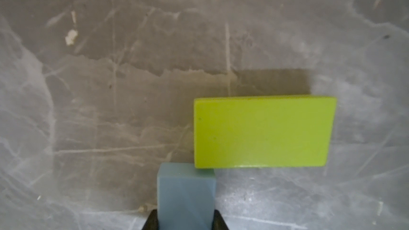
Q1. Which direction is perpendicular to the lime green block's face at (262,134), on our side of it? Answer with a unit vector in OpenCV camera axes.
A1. [0.10, 0.17, -0.98]

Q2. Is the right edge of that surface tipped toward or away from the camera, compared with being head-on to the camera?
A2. away

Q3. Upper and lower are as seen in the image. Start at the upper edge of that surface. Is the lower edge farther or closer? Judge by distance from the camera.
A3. farther

